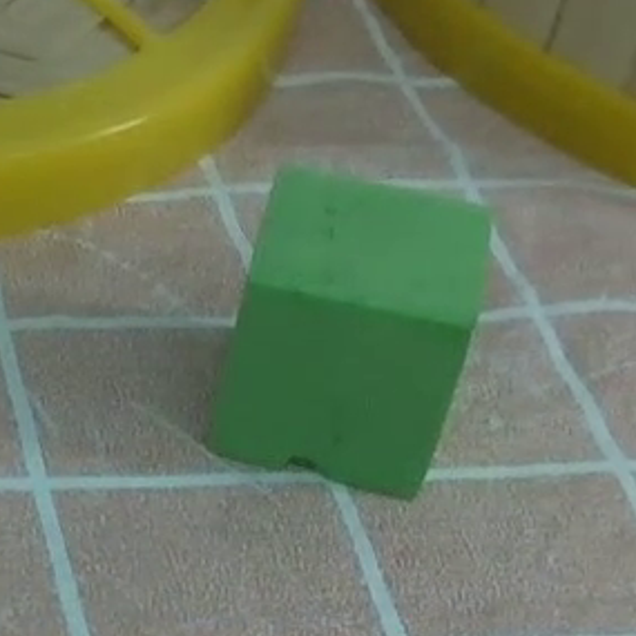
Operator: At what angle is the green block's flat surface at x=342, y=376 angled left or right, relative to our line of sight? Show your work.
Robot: Normal (right, down, forward): (-0.08, 0.53, -0.84)
Result: 5° left
